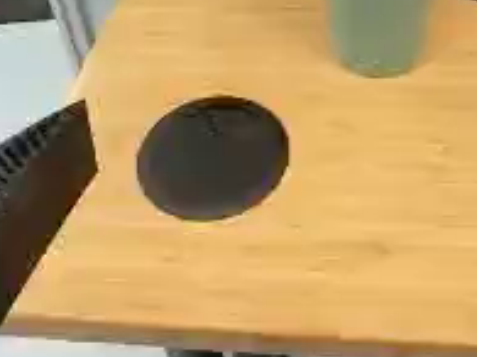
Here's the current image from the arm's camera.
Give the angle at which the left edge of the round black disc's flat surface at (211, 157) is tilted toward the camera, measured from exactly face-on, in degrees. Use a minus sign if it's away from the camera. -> -10
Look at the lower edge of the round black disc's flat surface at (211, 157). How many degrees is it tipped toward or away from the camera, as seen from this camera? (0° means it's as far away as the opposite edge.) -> Toward the camera by 38°
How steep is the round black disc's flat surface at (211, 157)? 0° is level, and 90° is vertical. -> 0°
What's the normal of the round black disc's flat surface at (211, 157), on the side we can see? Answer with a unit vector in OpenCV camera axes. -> [-0.10, -0.58, -0.80]
